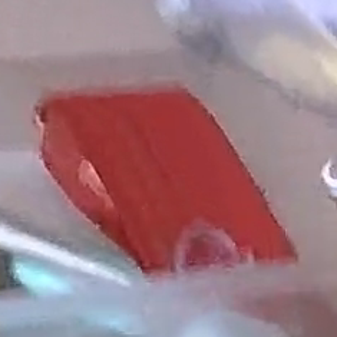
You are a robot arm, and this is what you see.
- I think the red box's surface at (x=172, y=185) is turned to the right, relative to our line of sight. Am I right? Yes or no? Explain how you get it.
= Normal (right, down, forward): (0.26, -0.75, -0.60)
Result: Yes.
